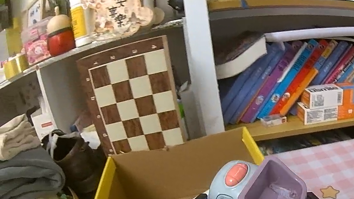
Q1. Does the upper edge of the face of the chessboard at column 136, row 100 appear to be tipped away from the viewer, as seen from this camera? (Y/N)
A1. N

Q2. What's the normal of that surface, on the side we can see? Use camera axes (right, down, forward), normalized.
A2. (-0.07, 0.31, -0.95)

